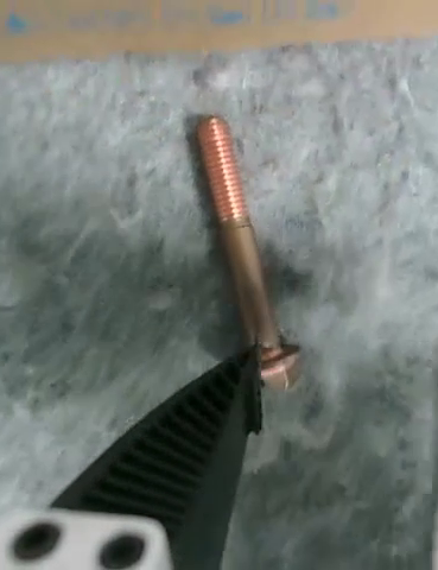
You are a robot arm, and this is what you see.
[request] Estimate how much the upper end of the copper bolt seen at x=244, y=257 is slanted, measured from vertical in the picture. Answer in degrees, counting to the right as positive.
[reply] -15
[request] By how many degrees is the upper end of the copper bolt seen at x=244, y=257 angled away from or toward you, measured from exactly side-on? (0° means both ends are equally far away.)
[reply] 1 deg toward me
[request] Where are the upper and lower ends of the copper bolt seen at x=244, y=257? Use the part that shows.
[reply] x=206, y=117 and x=280, y=391
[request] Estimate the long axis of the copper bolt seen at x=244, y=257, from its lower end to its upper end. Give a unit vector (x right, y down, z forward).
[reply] [-0.26, -0.96, -0.05]
